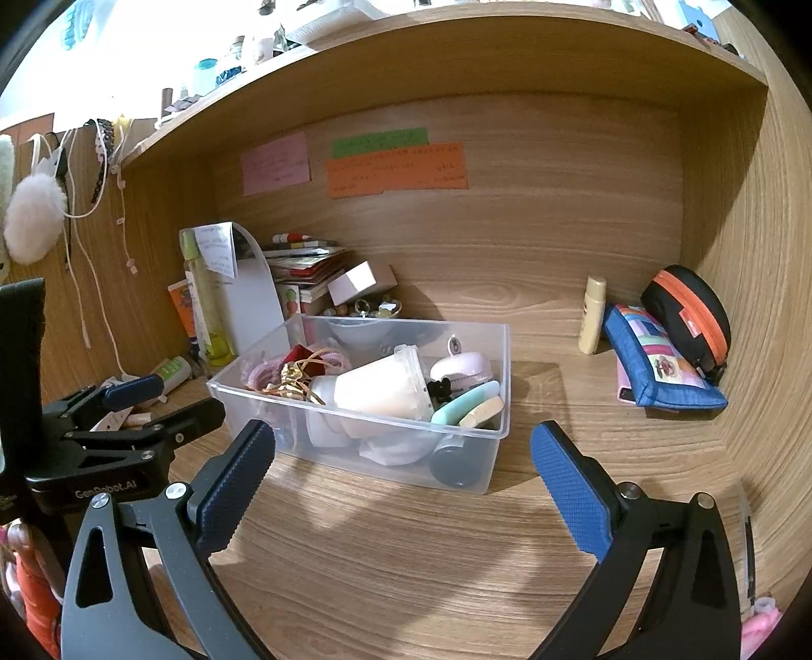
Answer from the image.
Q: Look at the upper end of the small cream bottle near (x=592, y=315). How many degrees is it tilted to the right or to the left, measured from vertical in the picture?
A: 7 deg right
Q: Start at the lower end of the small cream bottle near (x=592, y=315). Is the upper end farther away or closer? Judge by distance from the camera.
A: closer
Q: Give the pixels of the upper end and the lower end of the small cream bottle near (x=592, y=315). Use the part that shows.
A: (x=596, y=277) and (x=587, y=354)
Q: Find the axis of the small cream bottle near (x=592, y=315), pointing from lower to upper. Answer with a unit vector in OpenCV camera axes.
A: x=-0.12, y=-0.90, z=-0.42
